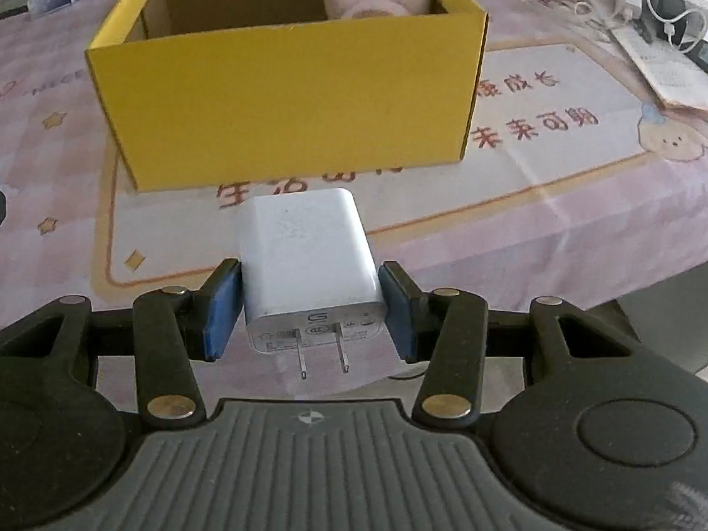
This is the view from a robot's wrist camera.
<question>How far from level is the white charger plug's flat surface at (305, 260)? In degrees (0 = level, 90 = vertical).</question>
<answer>3 deg.</answer>
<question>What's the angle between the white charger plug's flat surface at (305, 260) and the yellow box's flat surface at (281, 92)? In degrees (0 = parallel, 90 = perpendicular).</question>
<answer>86 deg.</answer>
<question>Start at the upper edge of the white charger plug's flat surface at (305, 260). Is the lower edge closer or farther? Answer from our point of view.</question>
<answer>Closer.</answer>
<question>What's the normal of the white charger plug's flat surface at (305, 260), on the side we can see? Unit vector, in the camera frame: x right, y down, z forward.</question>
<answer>[0.05, -0.62, -0.79]</answer>
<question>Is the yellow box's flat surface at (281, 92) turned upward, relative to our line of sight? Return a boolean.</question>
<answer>False</answer>
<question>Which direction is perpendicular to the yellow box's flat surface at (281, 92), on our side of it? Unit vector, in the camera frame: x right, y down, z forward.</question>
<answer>[0.15, 0.82, -0.56]</answer>
